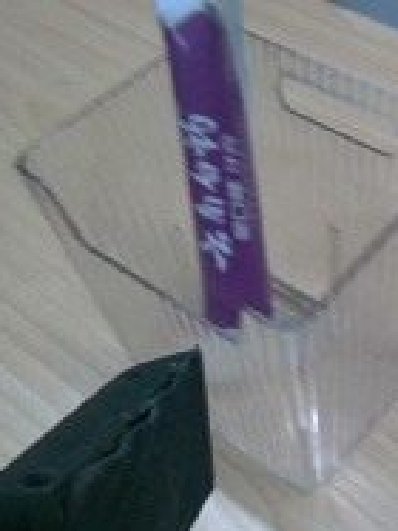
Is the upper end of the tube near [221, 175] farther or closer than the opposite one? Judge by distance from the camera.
Closer
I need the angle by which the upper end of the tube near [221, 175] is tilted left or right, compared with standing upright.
Right by 5°
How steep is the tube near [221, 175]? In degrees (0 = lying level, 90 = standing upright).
67°
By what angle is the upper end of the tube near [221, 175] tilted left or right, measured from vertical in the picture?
Left by 7°
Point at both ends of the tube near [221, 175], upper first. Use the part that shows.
[198, 0] and [241, 329]
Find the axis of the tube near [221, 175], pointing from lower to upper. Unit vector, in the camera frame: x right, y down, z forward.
[-0.12, -0.93, -0.36]
